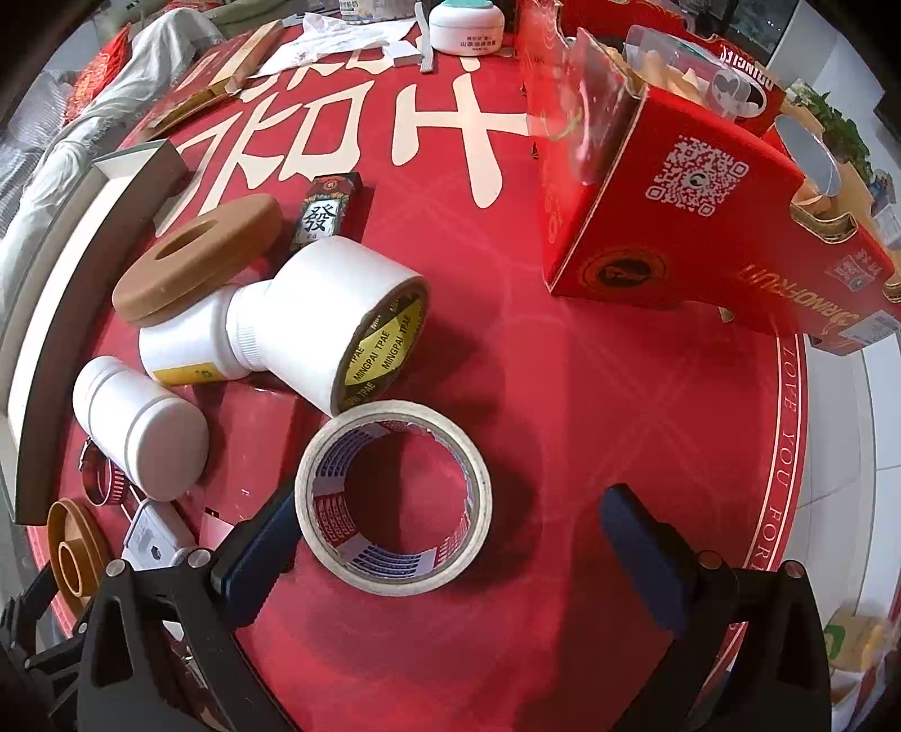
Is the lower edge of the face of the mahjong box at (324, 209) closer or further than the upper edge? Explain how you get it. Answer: Normal (right, down, forward): (-0.01, -0.29, -0.96)
Result: closer
